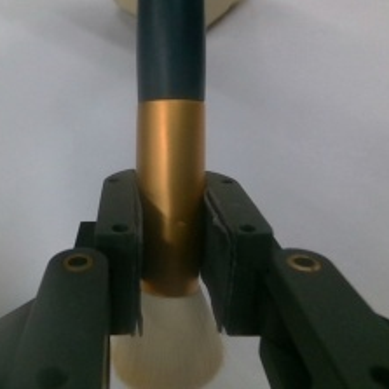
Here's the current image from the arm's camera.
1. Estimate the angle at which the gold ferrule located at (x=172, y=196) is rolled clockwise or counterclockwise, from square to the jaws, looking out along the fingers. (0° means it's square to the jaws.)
CCW by 1 degree
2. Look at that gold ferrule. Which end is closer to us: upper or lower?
upper
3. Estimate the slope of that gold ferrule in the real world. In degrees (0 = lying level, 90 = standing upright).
43 degrees
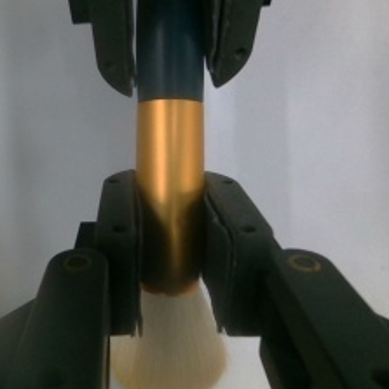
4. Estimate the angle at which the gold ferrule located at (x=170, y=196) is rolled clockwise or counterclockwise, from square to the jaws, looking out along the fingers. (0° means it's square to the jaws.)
CCW by 1 degree
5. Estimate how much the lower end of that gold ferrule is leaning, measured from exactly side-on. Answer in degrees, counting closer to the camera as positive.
-3
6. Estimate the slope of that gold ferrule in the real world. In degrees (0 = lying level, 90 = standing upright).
0 degrees
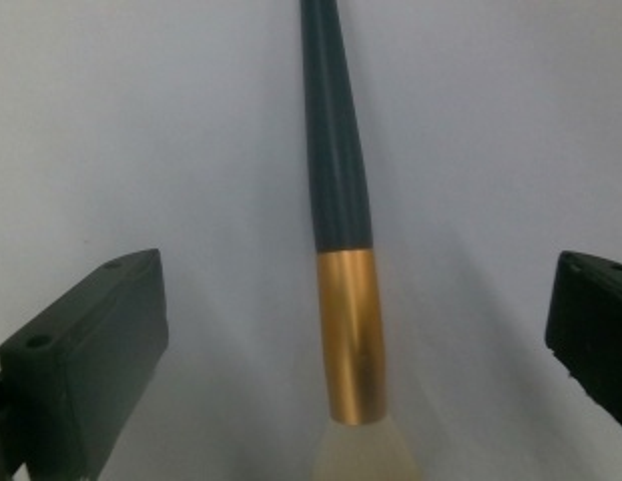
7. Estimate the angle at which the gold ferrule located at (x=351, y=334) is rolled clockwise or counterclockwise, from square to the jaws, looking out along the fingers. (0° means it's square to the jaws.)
CCW by 6 degrees
